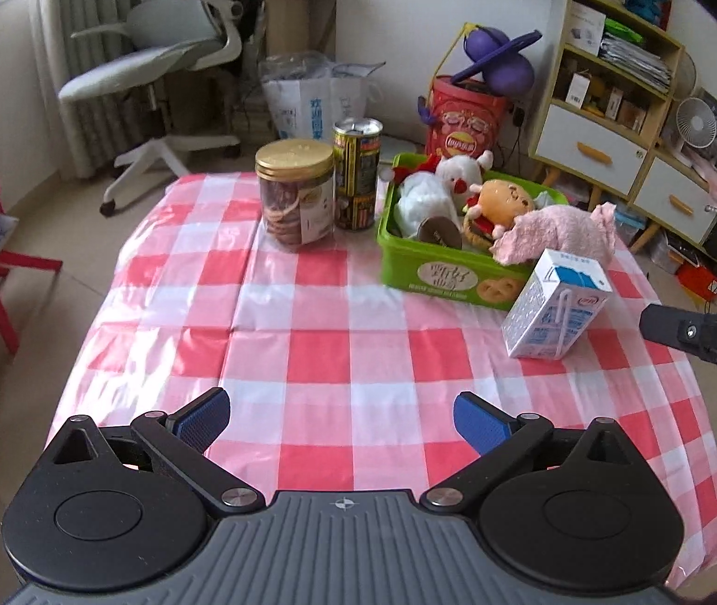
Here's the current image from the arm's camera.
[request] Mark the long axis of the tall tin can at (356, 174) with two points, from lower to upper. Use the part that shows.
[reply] (354, 231) and (357, 117)
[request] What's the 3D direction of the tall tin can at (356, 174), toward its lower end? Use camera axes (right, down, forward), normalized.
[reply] x=-0.03, y=0.68, z=0.73
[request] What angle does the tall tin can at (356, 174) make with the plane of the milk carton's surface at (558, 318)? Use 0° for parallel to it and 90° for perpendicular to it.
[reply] 0 degrees
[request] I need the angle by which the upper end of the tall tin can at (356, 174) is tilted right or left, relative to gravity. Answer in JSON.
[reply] {"direction": "left", "degrees": 2}
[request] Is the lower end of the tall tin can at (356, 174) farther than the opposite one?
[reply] yes
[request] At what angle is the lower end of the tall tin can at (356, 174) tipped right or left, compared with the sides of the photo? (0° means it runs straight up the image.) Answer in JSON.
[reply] {"direction": "left", "degrees": 1}
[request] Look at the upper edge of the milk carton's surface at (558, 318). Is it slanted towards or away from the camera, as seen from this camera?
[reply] towards
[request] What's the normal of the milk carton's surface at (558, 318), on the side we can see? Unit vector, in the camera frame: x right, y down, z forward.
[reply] x=-0.05, y=0.74, z=-0.68
